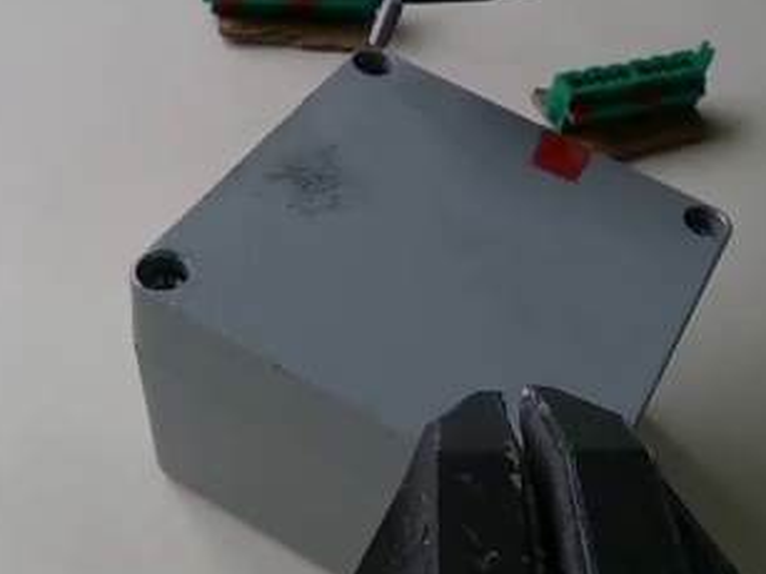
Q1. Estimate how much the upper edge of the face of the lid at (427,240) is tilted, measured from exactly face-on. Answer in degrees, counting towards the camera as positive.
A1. -41

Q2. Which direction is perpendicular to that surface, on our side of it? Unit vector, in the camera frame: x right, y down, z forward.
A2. x=0.11, y=-0.61, z=-0.79

